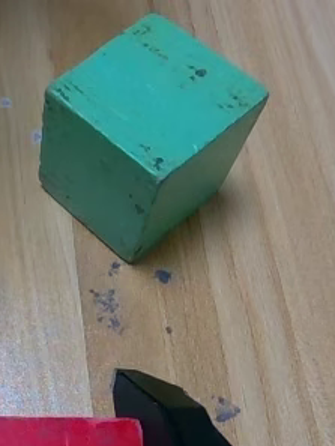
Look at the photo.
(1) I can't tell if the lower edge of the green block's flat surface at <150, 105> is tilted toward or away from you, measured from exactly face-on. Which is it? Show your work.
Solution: Normal (right, down, forward): (0.21, -0.56, -0.80)
Result: toward me
